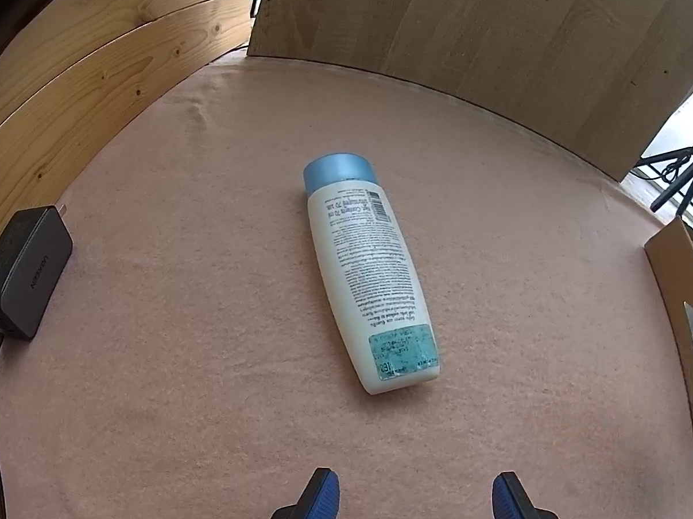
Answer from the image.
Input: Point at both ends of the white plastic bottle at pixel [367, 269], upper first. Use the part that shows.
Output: [330, 154] and [405, 387]
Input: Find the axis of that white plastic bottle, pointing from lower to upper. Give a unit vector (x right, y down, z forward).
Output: x=-0.25, y=-0.82, z=0.51
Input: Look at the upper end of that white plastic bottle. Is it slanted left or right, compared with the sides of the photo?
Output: Left
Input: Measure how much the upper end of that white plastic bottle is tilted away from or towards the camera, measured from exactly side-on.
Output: 32 degrees away from the camera
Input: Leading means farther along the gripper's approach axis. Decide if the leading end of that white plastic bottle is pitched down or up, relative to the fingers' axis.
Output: Up
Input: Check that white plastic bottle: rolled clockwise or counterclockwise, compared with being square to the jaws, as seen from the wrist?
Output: Counterclockwise
